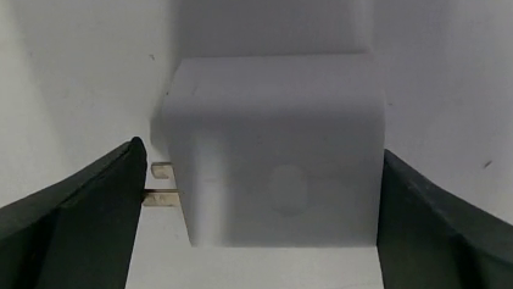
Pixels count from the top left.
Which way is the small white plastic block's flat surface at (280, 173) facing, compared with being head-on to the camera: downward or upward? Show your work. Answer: Normal (right, down, forward): x=-0.08, y=0.54, z=-0.84
Result: downward
